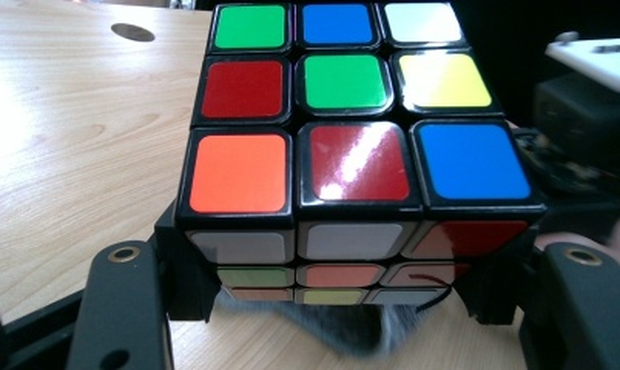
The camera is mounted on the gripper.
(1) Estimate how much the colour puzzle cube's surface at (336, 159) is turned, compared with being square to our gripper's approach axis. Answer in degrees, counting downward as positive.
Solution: -45
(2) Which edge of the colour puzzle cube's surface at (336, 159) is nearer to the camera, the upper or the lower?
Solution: Lower.
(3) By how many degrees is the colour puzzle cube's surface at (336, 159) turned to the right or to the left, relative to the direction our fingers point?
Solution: 5 degrees left.
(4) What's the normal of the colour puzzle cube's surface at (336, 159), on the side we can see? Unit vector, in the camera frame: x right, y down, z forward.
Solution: x=-0.01, y=-0.46, z=-0.89
